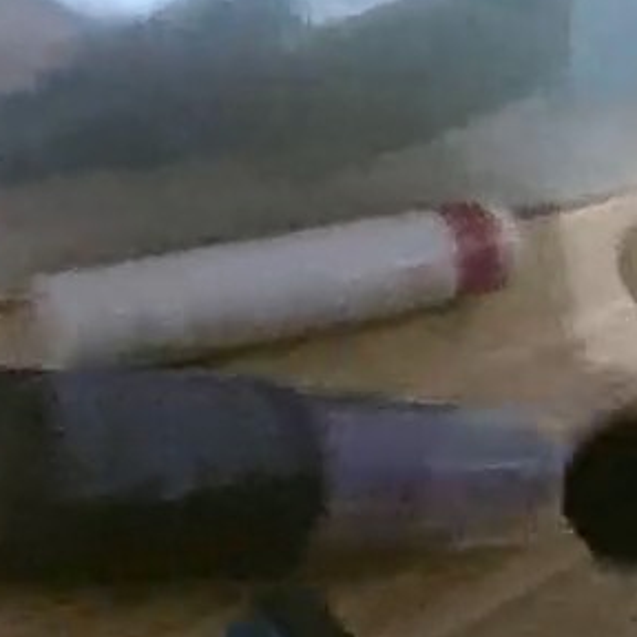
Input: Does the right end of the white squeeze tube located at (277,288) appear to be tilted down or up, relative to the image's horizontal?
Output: up
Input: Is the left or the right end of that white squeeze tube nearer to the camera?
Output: left
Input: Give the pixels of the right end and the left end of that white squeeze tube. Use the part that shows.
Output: (520,241) and (31,332)
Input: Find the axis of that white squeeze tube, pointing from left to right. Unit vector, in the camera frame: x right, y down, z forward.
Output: [0.82, -0.16, 0.55]
